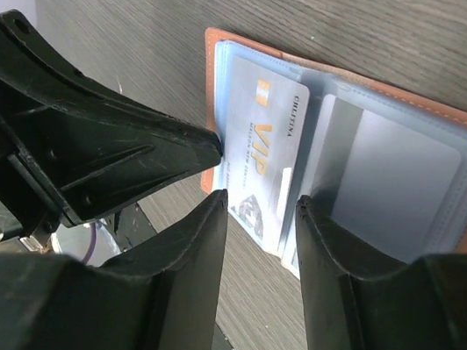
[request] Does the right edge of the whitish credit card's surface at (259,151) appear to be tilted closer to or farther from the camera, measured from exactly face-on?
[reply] closer
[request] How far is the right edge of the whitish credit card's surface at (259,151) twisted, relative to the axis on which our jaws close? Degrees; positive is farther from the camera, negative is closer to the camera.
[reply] -48
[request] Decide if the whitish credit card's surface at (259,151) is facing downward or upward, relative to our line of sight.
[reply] down
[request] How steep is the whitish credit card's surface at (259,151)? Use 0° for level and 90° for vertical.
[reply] 1 deg
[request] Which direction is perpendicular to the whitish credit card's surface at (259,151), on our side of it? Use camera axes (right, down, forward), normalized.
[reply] x=-0.80, y=0.22, z=-0.55
